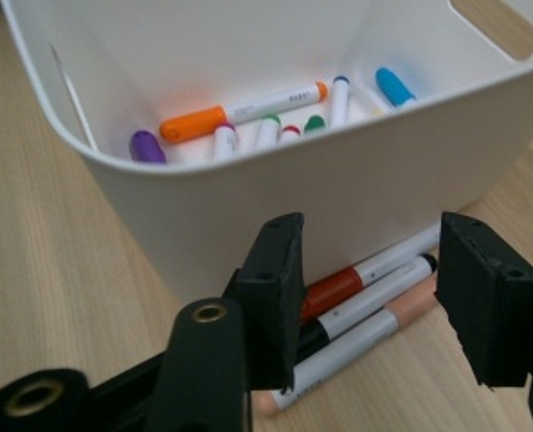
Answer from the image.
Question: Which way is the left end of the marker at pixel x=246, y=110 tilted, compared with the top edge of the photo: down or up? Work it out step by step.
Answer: Ends: left x=160, y=132; right x=327, y=90
Result: Down.

